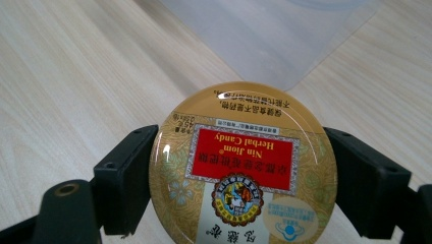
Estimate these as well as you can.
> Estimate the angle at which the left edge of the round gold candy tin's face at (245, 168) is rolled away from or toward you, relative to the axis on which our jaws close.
away by 1°
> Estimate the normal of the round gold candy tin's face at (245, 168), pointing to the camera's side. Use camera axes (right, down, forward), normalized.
(-0.02, -0.22, -0.98)
